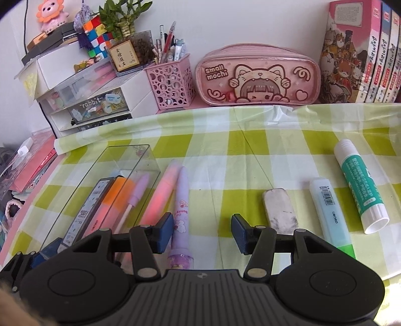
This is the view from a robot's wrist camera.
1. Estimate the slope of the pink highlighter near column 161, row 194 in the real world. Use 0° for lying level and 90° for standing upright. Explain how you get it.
Ends: lower column 145, row 227; upper column 178, row 161
Axis, upper to lower (right, down, forward): x=-0.25, y=0.64, z=-0.72
Up: x=-0.19, y=-0.73, z=-0.66
Result: 3 degrees
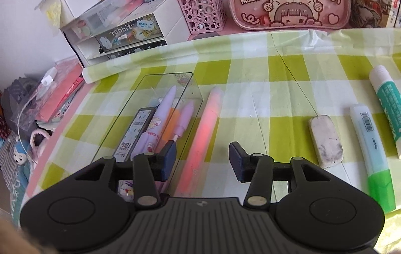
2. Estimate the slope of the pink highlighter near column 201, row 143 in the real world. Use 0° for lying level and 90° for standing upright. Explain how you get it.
Ends: lower column 183, row 197; upper column 217, row 88
Axis, upper to lower (right, down, forward): x=-0.27, y=0.83, z=-0.49
Up: x=-0.29, y=-0.56, z=-0.77
Result: 0 degrees
